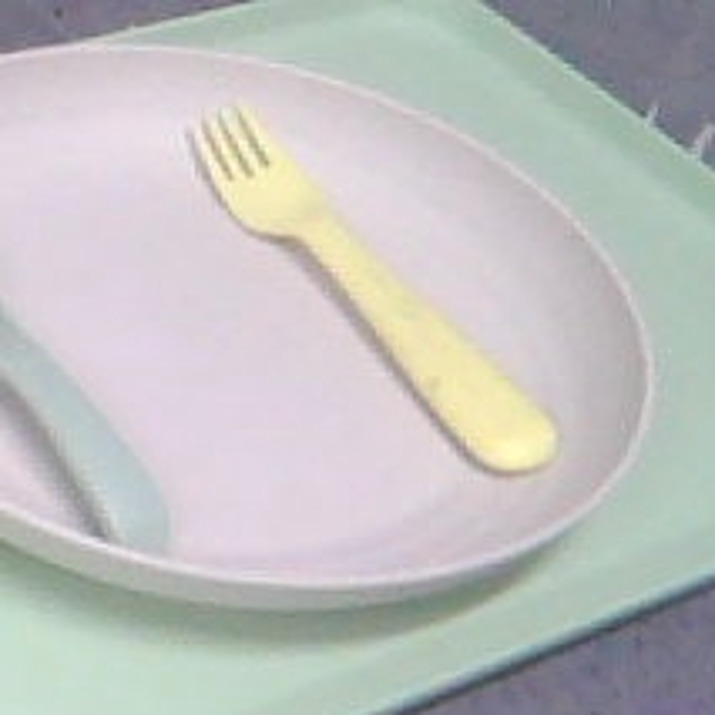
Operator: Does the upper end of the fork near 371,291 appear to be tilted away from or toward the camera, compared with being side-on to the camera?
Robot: away from the camera
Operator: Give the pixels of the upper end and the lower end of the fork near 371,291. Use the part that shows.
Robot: 204,117 and 542,466
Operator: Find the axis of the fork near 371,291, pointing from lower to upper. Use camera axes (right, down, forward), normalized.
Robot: x=-0.54, y=-0.60, z=0.59
